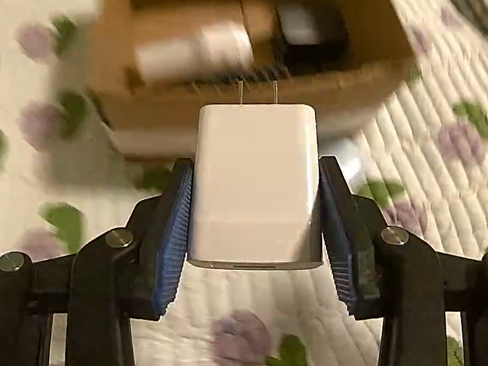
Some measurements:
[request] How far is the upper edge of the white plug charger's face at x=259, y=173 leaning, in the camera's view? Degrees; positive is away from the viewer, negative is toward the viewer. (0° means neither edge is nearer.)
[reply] 20
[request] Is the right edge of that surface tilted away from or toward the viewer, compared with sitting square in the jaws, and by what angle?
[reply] Toward by 3°
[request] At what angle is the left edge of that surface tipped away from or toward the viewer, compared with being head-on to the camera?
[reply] Away by 2°
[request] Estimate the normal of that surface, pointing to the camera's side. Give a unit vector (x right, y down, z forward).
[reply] x=-0.07, y=-0.32, z=-0.94
